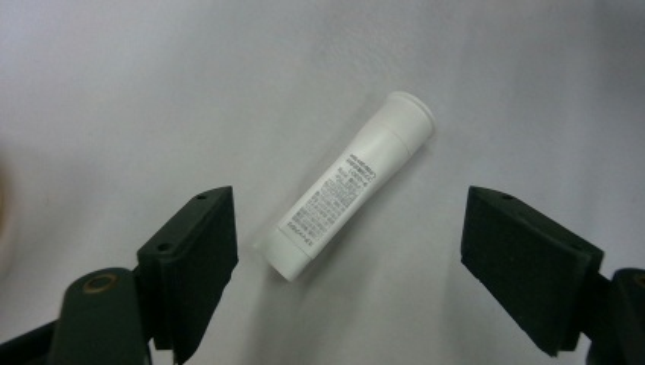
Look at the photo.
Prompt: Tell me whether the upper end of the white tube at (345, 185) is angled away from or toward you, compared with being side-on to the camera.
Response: away from me

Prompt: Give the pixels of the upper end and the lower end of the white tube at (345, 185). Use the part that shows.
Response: (421, 102) and (271, 265)

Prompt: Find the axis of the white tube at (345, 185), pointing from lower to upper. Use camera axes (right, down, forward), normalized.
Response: x=0.68, y=-0.72, z=0.14

